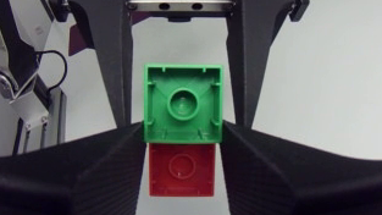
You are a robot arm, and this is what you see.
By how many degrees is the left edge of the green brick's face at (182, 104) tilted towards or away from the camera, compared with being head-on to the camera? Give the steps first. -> Normal (right, down, forward): (0.13, 0.06, -0.99)
Result: 6 degrees towards the camera
